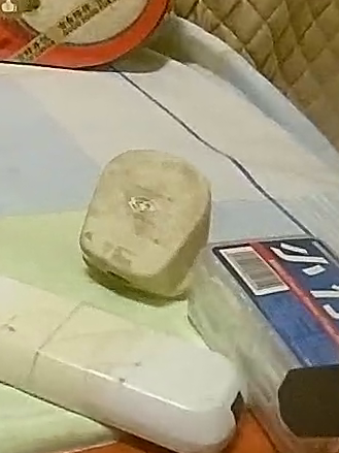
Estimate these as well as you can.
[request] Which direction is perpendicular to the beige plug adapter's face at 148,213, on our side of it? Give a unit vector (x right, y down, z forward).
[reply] [-0.13, -0.37, -0.92]
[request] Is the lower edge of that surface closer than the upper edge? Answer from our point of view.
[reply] Yes
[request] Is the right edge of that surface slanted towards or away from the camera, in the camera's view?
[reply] Towards
